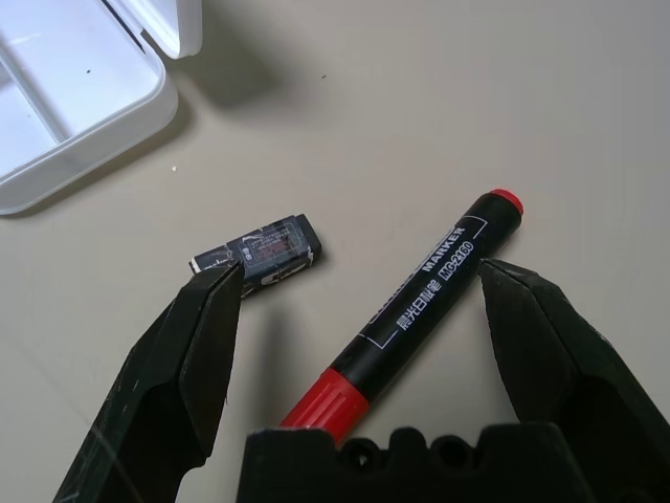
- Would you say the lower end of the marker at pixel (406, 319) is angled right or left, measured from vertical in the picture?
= left
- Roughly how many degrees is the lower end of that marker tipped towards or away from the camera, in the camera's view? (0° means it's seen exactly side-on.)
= 23 degrees towards
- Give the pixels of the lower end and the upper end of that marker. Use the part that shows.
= (303, 447) and (507, 190)
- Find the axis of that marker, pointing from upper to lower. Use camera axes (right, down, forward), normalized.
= x=-0.64, y=0.68, z=-0.35
